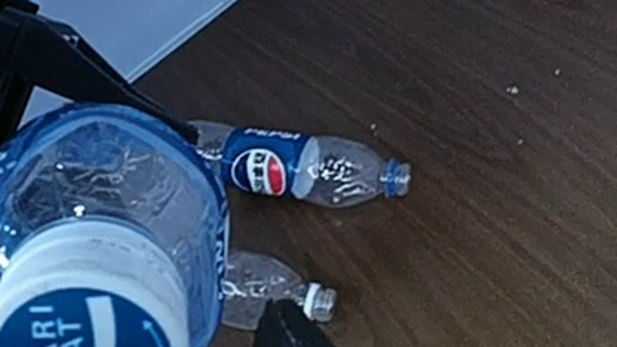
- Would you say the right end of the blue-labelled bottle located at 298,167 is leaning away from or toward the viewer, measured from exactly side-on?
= Toward the viewer
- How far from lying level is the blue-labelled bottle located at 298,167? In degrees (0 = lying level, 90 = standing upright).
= 10°
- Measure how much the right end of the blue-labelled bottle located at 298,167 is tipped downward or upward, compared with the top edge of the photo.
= 10° downward
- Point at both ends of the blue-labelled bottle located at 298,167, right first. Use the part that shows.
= 409,184 and 187,146
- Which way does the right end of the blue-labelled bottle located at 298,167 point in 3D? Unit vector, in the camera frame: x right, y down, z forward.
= (0.96, 0.18, -0.20)
